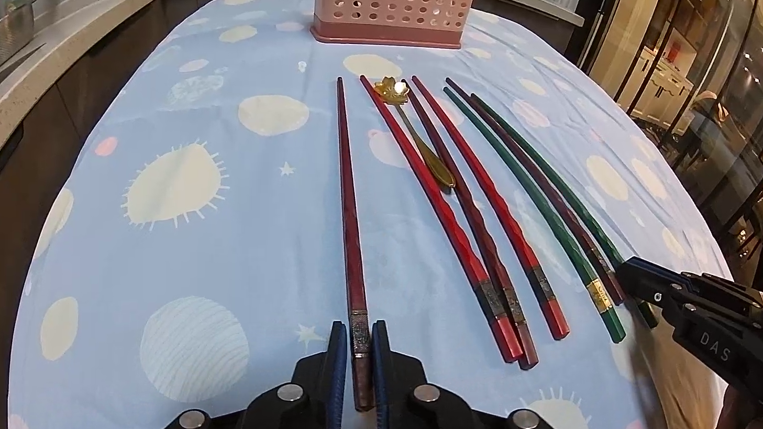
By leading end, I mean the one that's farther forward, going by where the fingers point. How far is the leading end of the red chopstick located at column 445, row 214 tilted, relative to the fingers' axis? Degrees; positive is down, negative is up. -42
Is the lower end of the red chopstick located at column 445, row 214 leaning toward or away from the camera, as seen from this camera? toward
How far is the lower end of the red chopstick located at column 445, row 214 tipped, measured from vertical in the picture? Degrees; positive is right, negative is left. 29
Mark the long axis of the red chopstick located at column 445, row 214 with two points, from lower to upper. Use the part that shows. column 515, row 360 and column 361, row 76
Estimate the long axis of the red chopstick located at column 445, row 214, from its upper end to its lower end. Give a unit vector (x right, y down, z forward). x=0.32, y=0.75, z=-0.58
